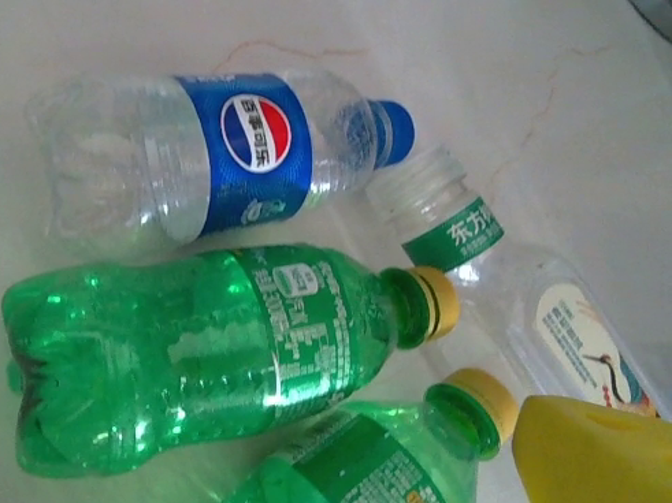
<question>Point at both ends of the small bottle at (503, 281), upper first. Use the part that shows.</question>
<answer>(395, 164) and (635, 426)</answer>
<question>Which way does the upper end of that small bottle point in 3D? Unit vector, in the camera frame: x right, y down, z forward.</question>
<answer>x=-0.64, y=-0.77, z=0.07</answer>
